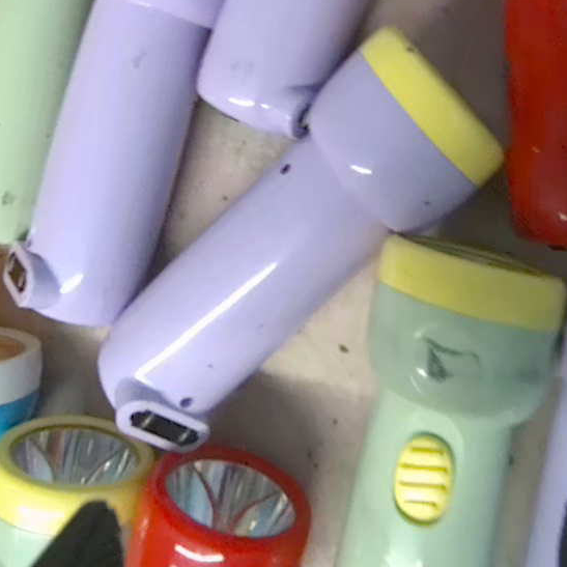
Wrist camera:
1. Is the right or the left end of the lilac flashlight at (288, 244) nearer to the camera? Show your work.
Ends: right (451, 88); left (111, 414)
Axis, left to right (right, down, forward): (0.70, -0.60, -0.37)
Result: Right
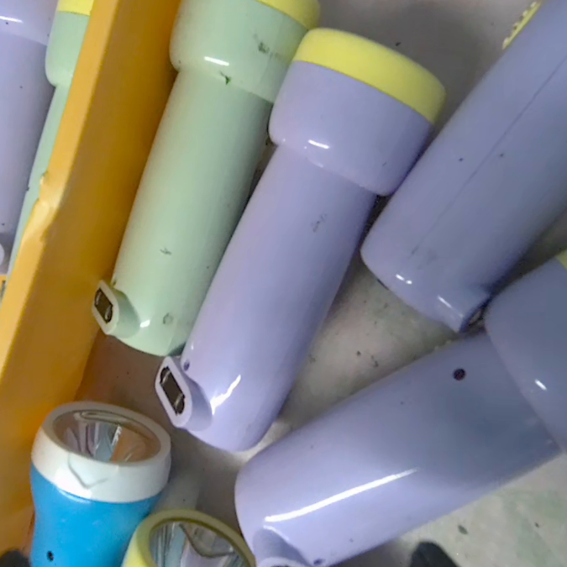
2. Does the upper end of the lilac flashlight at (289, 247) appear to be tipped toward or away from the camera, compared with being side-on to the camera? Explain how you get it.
Ends: upper (382, 46); lower (200, 440)
Axis, lower to upper (right, down, forward): (0.44, -0.88, -0.19)
Result: Toward
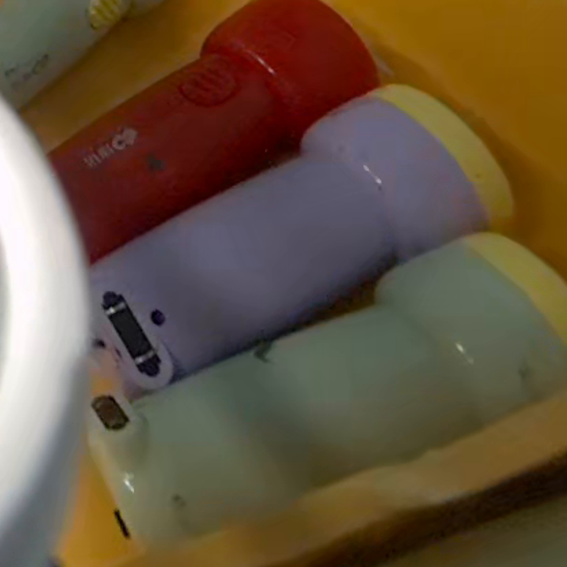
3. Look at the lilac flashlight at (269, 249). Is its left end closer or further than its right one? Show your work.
Ends: left (86, 353); right (472, 132)
Axis, right to left (right, down, forward): (-0.80, 0.53, -0.29)
Result: Closer
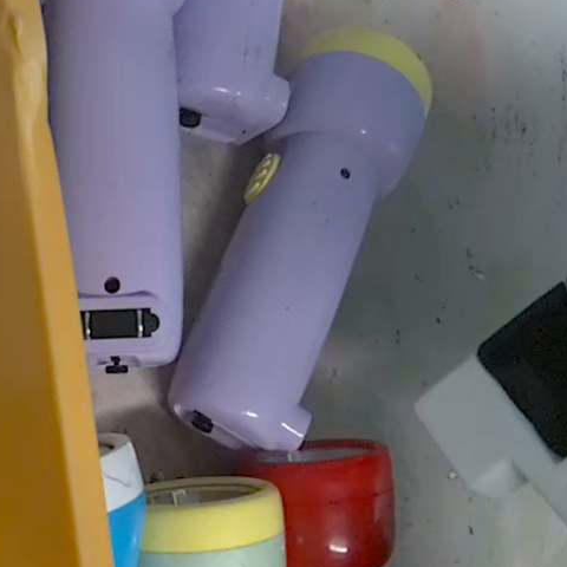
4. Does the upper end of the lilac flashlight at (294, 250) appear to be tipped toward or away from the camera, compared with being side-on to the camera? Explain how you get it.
Ends: upper (388, 36); lower (210, 438)
Axis, lower to upper (right, down, forward): (0.37, -0.82, 0.43)
Result: Away
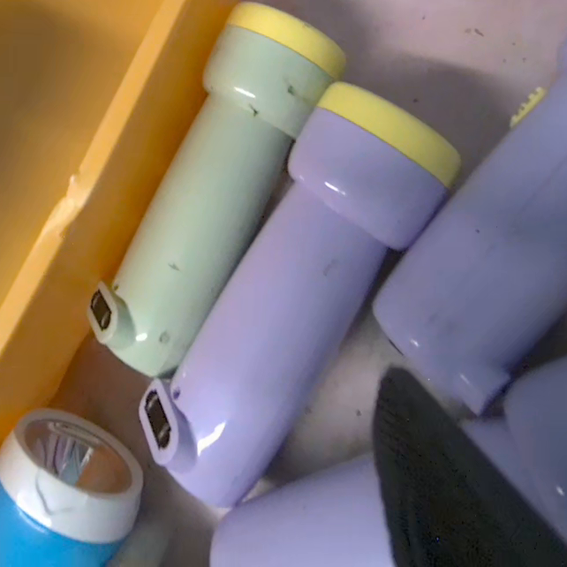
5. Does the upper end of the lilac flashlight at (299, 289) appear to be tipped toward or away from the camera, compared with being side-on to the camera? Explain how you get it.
Ends: upper (400, 109); lower (186, 490)
Axis, lower to upper (right, down, forward): (0.54, -0.83, -0.15)
Result: Toward
